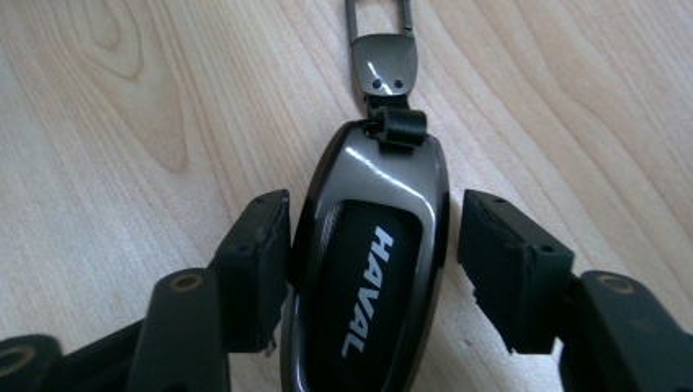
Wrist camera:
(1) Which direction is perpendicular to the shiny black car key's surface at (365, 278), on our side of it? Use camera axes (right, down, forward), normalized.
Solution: (-0.09, -0.02, -1.00)
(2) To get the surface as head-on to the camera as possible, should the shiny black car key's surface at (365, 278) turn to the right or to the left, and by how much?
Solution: Turn it to the right by 3 degrees
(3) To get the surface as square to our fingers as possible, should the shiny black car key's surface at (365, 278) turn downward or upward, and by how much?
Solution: Turn it downward by 19 degrees
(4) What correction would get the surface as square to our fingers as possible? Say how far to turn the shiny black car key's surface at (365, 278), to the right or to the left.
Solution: Turn it to the right by 6 degrees
